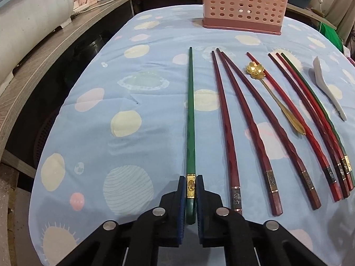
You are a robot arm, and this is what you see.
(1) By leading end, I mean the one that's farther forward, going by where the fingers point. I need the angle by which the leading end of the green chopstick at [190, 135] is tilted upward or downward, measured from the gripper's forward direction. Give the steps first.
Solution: Ends: upper [190, 47]; lower [191, 224]
Axis, lower to upper (right, down, forward): (0.04, -0.84, 0.54)
Fingers: (0.07, -0.23, 0.97)
Result: 44° up.
